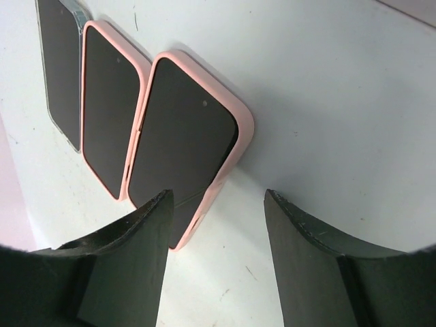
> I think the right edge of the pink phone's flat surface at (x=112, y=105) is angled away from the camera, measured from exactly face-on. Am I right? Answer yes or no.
no
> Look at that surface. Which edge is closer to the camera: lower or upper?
the upper edge
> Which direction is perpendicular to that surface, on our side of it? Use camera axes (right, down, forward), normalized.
x=-0.64, y=0.33, z=-0.69
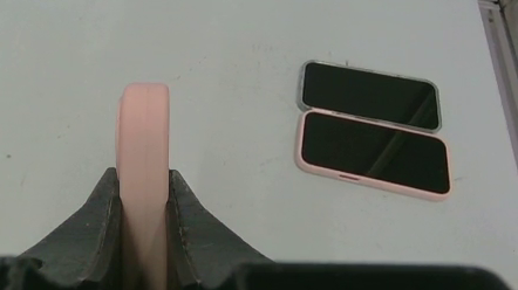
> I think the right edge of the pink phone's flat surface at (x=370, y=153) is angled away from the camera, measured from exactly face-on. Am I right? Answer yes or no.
yes
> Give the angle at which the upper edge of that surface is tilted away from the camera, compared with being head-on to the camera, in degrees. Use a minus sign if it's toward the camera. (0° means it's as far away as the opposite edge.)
33
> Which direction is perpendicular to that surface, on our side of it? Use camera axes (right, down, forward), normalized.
x=0.18, y=-0.52, z=-0.83
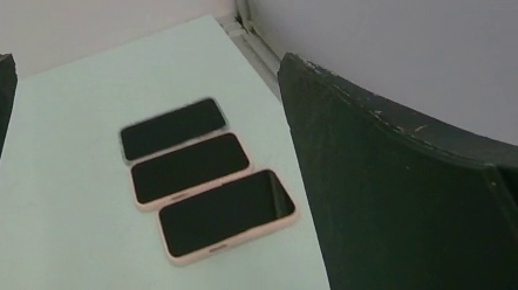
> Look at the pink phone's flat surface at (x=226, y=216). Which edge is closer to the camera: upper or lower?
the lower edge
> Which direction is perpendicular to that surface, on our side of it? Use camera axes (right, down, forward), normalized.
x=-0.10, y=-0.63, z=-0.77
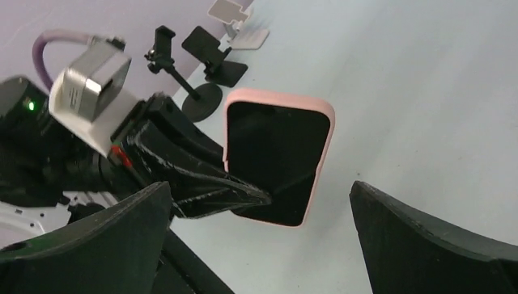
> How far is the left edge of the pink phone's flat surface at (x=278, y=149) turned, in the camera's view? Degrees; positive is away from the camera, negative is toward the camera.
10
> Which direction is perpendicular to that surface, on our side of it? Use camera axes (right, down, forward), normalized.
x=-0.17, y=0.69, z=-0.71
